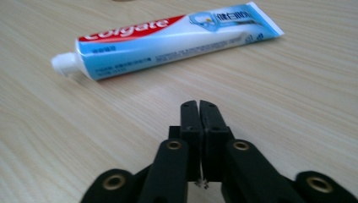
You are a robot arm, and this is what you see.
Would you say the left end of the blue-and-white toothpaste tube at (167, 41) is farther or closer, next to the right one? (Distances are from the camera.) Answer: Closer
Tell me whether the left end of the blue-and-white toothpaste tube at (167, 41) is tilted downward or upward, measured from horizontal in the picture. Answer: Down
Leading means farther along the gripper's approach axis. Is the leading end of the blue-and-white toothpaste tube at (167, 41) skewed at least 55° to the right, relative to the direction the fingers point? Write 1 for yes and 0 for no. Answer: 1
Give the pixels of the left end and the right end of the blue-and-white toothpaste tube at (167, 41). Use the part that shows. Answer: (53, 67) and (282, 15)
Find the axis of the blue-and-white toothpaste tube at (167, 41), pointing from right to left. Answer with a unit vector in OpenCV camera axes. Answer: [-0.94, 0.28, -0.21]
